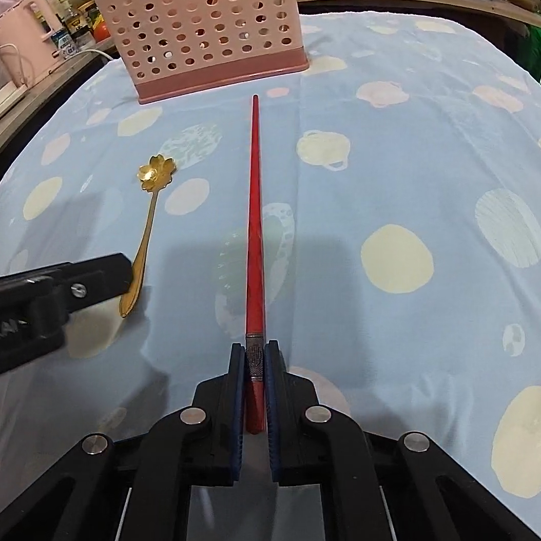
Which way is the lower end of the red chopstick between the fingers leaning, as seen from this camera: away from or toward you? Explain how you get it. Ends: lower 255,433; upper 255,95
Axis, upper to lower (right, down, forward): [0.03, 0.84, -0.54]
Result: Toward me
